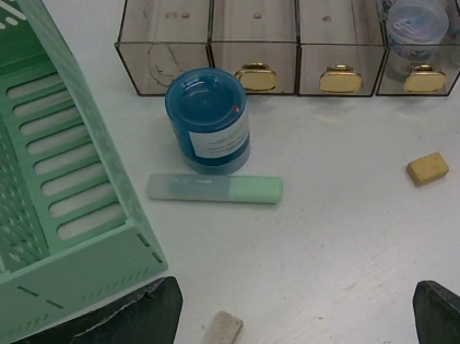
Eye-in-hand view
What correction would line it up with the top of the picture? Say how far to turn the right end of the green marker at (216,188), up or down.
Turn it up by 2°

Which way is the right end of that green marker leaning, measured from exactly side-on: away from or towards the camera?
Towards

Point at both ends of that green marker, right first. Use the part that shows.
(282,191) and (146,186)

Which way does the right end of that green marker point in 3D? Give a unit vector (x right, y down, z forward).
x=0.98, y=0.02, z=-0.21

